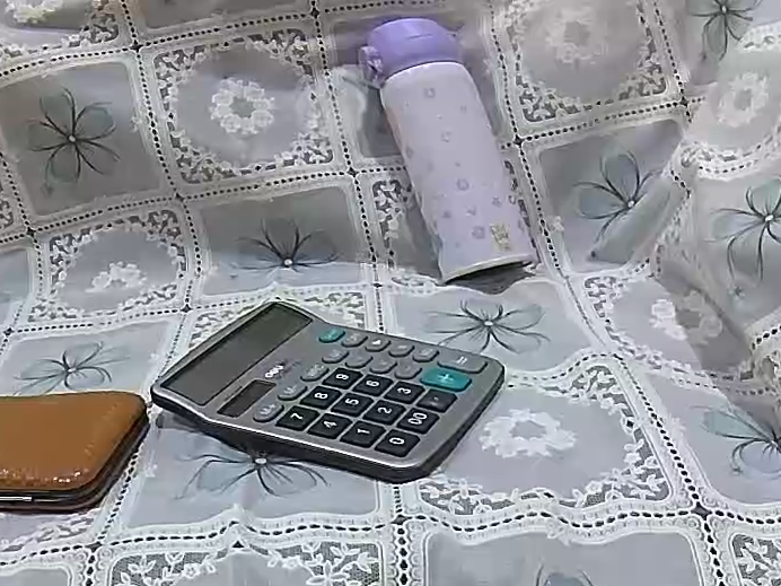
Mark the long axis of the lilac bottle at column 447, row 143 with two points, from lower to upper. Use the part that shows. column 491, row 271 and column 398, row 18
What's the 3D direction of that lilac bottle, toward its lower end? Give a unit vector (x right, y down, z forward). x=0.28, y=0.95, z=-0.13
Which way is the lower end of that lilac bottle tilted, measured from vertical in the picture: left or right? right
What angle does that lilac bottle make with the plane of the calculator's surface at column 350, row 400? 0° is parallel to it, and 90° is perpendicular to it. 55 degrees
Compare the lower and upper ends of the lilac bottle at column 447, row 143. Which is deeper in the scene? upper
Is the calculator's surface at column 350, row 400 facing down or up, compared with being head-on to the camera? up
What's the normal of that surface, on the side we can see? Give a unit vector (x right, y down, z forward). x=-0.01, y=-0.91, z=-0.41
